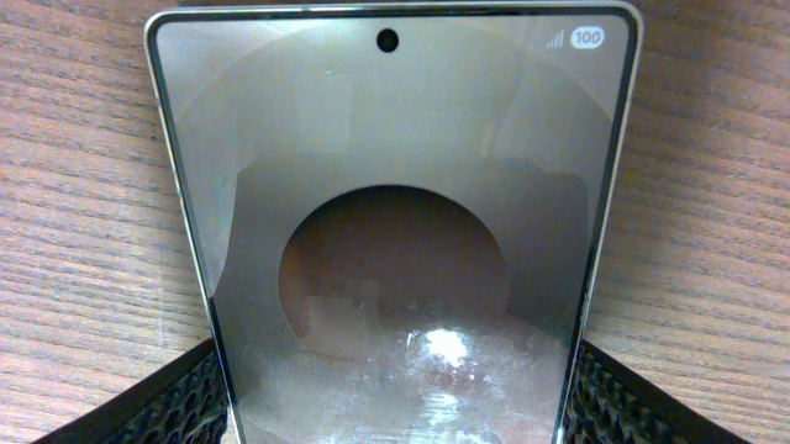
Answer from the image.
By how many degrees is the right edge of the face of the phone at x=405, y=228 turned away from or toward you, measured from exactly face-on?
0°.
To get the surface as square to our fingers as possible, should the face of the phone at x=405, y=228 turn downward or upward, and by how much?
Turn it down by 6°.
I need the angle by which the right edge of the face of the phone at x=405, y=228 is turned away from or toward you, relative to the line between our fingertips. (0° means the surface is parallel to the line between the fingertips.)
Toward by 1°.
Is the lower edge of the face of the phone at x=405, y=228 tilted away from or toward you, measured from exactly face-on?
Away.
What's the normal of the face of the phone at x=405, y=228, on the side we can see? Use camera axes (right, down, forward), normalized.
x=-0.02, y=0.34, z=-0.94
